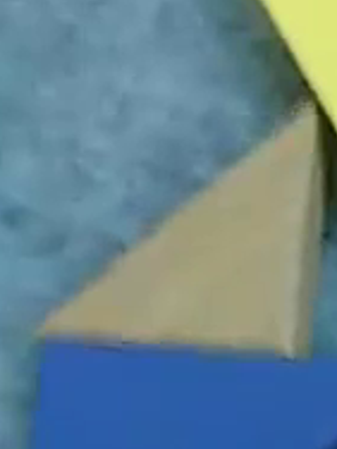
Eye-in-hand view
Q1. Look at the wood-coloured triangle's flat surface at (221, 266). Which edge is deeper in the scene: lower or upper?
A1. Upper.

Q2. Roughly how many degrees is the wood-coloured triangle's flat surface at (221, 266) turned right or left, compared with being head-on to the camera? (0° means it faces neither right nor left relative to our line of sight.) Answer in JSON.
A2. {"direction": "left", "degrees": 20}

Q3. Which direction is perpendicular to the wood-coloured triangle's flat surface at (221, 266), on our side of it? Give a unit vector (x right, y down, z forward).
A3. [-0.36, -0.31, -0.88]

